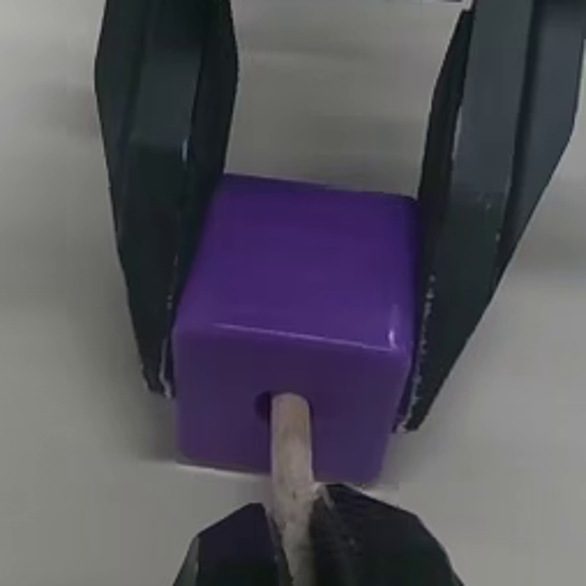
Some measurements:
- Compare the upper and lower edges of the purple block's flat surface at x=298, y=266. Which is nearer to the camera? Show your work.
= Normal (right, down, forward): x=0.10, y=-0.69, z=-0.72
Result: the lower edge
